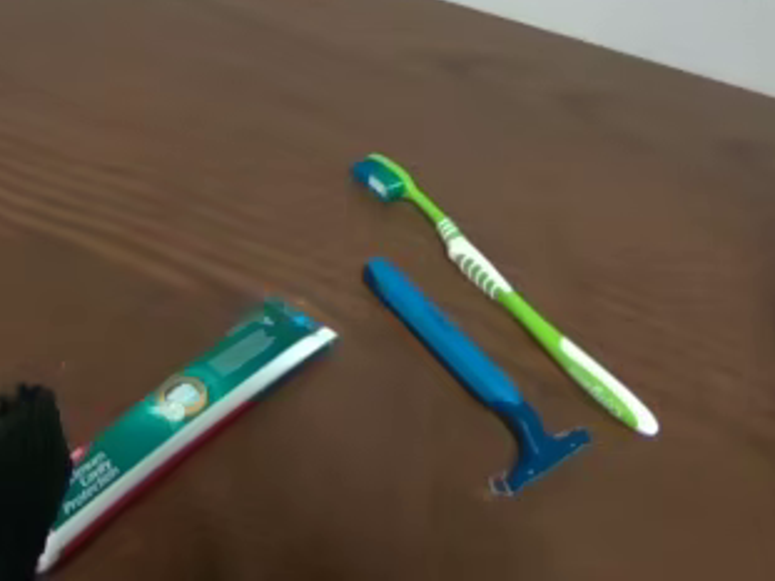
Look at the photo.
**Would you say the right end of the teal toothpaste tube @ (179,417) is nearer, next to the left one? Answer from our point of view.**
nope

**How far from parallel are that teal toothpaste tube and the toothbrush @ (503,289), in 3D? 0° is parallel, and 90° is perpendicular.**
68°

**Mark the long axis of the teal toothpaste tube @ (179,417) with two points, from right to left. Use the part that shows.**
(312,305) and (22,549)

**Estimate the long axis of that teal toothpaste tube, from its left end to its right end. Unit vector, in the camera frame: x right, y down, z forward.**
(0.51, -0.47, 0.72)

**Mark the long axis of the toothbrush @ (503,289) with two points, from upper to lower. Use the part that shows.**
(367,152) and (650,438)

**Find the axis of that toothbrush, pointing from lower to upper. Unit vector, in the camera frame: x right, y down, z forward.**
(-0.57, -0.65, 0.50)

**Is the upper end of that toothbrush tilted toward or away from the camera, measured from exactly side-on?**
away

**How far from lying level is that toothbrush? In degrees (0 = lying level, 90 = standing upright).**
0°

